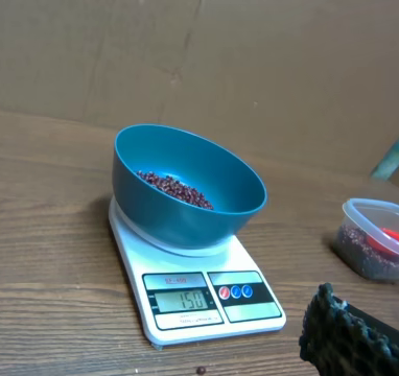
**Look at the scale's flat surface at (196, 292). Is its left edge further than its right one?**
No.

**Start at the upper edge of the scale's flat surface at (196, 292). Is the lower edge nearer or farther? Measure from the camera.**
Nearer.

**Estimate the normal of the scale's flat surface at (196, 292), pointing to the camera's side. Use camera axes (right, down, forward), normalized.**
x=0.42, y=-0.75, z=-0.51

